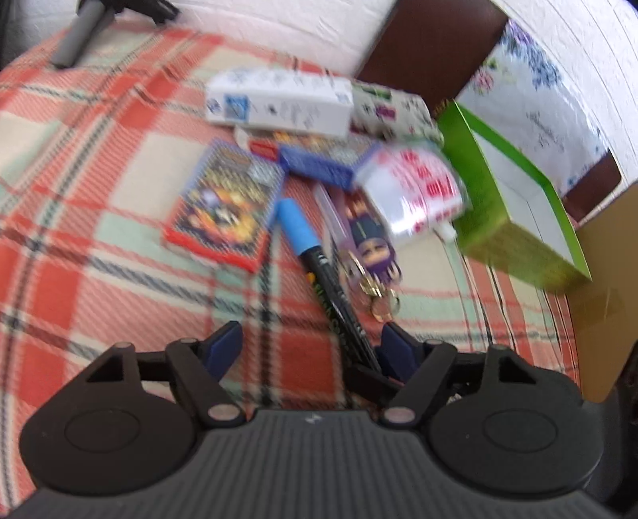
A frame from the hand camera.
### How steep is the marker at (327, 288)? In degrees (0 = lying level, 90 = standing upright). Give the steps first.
Ends: upper (282, 199); lower (372, 376)
Axis, lower to upper (right, down, forward): [-0.44, -0.85, 0.28]
Up: [0.41, -0.44, -0.80]
Result: 2°

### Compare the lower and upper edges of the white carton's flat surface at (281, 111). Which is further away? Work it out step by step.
Normal (right, down, forward): [-0.06, 0.71, -0.70]
Result: lower

